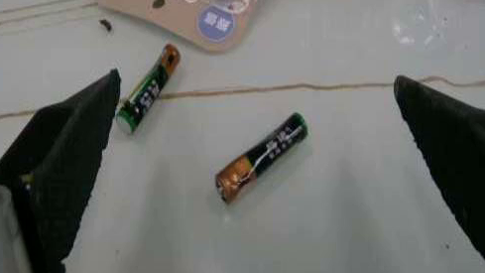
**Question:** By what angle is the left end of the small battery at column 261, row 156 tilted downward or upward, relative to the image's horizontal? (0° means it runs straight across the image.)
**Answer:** Down by 39 deg.

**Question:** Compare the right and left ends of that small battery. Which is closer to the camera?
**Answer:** Left.

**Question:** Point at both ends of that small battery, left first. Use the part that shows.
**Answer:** column 218, row 191 and column 305, row 121

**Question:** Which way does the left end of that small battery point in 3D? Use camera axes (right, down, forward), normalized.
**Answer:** x=-0.82, y=0.46, z=-0.34

